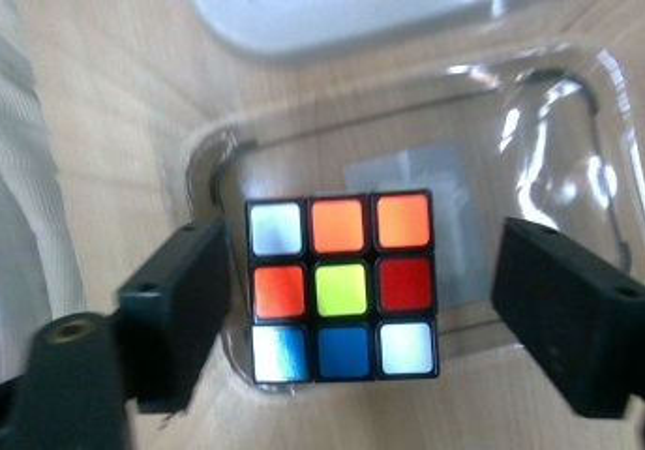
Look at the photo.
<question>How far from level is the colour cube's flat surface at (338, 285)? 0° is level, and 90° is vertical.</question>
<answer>5°.</answer>
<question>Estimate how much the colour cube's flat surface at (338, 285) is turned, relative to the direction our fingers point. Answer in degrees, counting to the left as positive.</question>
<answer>3</answer>
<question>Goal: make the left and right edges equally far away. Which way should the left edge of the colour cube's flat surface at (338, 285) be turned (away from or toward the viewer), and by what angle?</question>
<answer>0°.</answer>
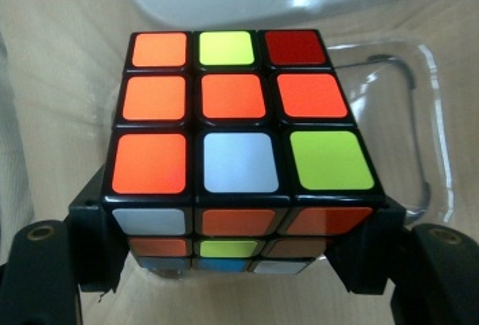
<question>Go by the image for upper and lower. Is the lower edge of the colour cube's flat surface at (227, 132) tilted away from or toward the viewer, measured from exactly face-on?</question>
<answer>Toward the viewer.</answer>
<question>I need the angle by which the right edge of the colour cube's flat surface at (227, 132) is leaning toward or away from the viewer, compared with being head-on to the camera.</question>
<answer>6° away from the viewer.</answer>
